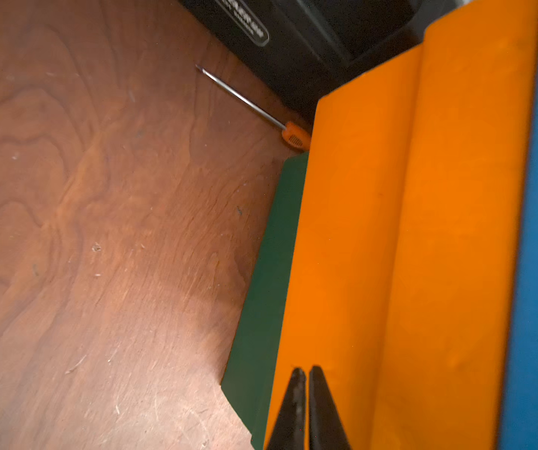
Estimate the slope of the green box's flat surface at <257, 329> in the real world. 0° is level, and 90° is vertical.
89 deg.
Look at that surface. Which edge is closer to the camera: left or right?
Right.
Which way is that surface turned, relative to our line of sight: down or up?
Up.
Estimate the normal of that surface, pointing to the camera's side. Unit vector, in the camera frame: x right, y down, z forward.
(-0.82, -0.31, -0.48)
